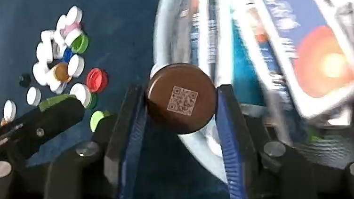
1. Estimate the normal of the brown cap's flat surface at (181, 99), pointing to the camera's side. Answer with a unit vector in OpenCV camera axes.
x=0.06, y=0.14, z=-0.99
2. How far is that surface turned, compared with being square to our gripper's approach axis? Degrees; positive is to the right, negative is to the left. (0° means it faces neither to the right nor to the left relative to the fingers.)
3
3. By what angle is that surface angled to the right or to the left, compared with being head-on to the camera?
Right by 4 degrees.
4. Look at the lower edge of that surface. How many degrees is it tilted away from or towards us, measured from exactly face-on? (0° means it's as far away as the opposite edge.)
Away by 8 degrees.
